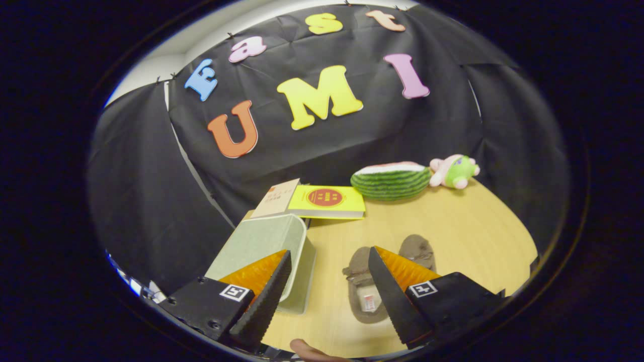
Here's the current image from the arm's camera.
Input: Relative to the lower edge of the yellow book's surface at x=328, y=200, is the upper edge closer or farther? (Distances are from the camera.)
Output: farther
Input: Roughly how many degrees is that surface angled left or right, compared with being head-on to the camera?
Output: 3 degrees right
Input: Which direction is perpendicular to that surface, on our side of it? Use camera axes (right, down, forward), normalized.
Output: x=0.01, y=-0.90, z=-0.43
